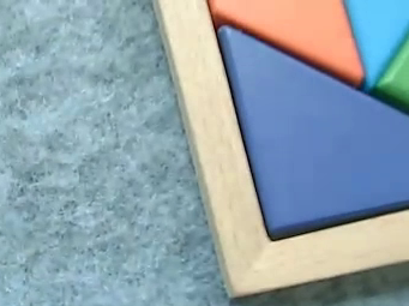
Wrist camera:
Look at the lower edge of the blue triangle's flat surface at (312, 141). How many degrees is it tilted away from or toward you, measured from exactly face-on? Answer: 15 deg toward.
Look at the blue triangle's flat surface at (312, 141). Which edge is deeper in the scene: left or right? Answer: Right.
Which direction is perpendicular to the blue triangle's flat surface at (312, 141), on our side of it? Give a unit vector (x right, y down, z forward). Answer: [0.10, -0.24, -0.96]
